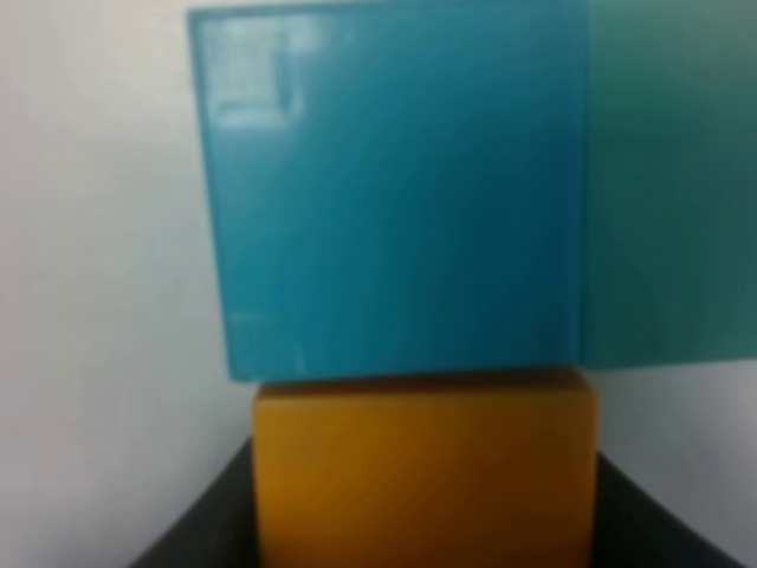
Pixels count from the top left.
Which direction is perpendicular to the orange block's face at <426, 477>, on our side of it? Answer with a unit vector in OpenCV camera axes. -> x=0.01, y=0.21, z=-0.98
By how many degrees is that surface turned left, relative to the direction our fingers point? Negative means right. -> 1
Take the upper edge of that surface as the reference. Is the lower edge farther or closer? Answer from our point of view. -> Farther
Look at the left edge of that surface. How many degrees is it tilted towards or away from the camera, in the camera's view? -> 4° towards
